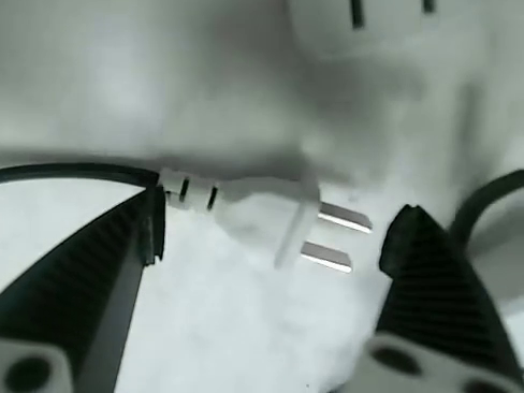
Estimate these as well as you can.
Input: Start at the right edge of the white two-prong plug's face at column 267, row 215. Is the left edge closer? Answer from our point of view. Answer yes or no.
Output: yes
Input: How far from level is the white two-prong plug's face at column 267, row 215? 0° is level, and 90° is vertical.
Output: 1°
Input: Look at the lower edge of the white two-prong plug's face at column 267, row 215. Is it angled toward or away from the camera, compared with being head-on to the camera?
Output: away
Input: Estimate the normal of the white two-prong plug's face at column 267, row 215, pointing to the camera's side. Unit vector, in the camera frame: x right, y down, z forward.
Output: [0.24, 0.58, -0.78]
